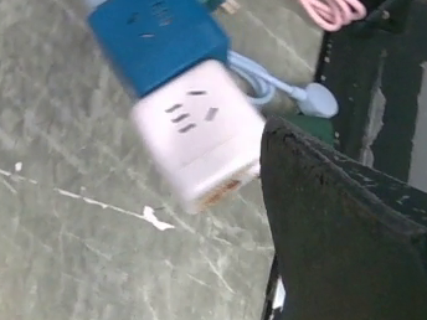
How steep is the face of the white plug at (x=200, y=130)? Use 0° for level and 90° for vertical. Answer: 24 degrees.
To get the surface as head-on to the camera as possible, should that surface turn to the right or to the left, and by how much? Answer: Turn it right by 2 degrees.
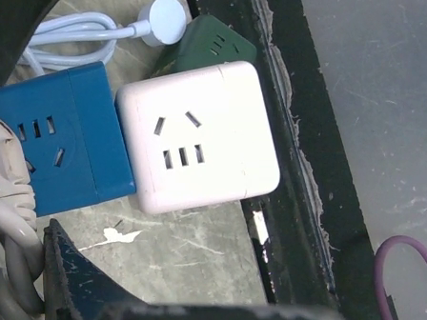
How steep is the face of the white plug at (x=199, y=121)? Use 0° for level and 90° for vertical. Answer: 18 degrees.
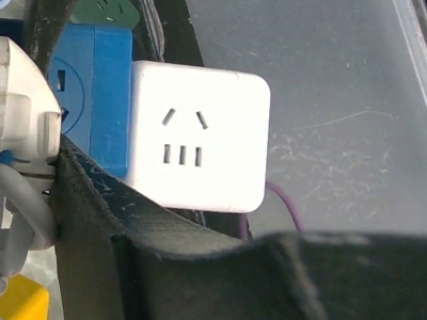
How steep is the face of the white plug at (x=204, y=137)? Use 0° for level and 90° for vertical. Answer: 22 degrees.
